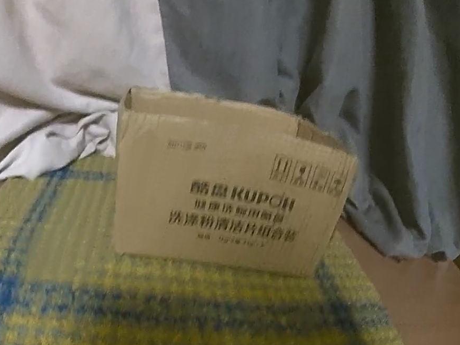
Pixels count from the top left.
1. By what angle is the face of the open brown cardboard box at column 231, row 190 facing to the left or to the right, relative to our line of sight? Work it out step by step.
Normal (right, down, forward): [0.17, 0.40, -0.90]
Result: 11 degrees right
